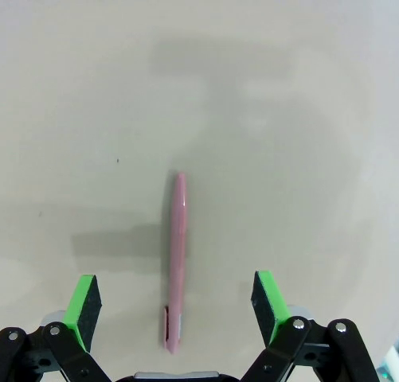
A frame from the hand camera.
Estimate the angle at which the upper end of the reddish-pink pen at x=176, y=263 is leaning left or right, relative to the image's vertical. Right by 3 deg.
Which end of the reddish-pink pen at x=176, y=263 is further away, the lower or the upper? The lower end.
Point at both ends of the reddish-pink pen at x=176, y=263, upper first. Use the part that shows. x=181, y=173 and x=171, y=352
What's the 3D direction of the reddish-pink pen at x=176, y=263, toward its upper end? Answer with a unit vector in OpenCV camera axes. x=0.07, y=-0.96, z=-0.28
